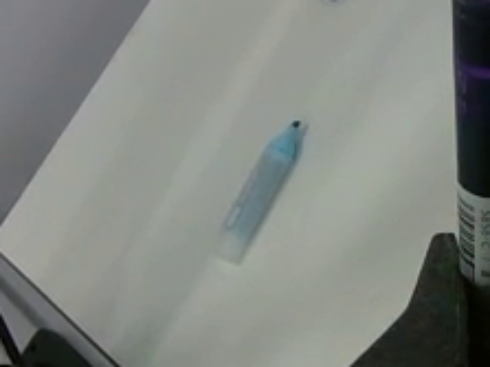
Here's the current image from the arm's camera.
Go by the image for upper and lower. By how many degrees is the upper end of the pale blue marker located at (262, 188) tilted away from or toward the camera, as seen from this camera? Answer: 1° away
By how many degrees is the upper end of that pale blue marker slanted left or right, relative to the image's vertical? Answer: 29° right
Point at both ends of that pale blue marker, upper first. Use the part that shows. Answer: (299, 120) and (223, 258)
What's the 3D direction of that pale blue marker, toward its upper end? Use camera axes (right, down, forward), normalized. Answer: [0.47, -0.88, 0.02]
